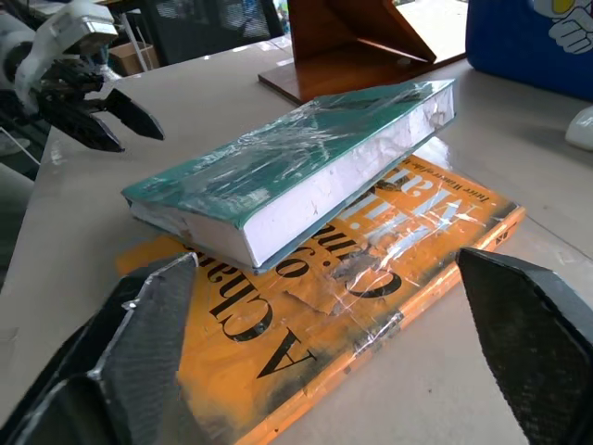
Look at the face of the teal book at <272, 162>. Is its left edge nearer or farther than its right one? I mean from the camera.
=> Farther.
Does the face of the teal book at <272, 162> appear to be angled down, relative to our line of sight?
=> Nope.
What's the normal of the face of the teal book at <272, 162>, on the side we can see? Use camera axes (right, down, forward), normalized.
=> x=-0.28, y=-0.84, z=-0.46
